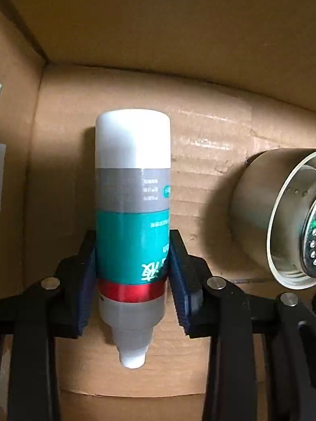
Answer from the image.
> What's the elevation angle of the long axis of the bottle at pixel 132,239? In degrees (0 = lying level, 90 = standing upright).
0 deg.
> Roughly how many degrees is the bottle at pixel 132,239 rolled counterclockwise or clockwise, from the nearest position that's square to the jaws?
0 deg.
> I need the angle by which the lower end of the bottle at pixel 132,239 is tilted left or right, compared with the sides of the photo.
0 deg.
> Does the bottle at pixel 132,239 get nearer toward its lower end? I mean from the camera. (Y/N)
N
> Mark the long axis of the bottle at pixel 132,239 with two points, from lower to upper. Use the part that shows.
131,368 and 132,109
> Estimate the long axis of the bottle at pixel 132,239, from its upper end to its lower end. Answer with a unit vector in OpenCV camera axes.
x=-0.02, y=0.97, z=0.23
